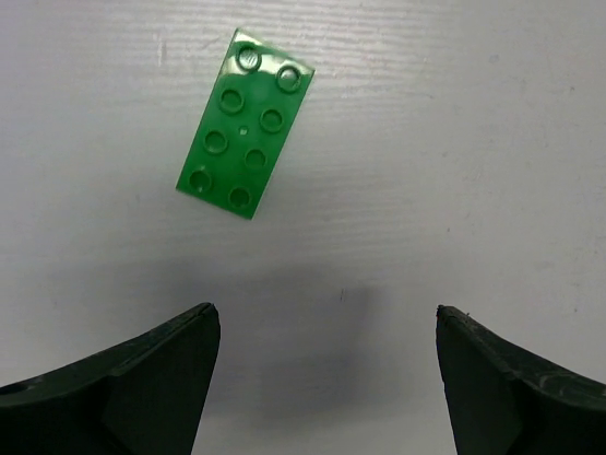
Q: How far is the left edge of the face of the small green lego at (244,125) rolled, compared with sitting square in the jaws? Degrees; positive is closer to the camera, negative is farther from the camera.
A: 11
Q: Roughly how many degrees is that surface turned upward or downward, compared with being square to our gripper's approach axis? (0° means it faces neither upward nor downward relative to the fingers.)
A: upward by 31 degrees
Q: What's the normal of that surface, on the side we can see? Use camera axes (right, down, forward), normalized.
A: x=0.10, y=0.24, z=-0.97
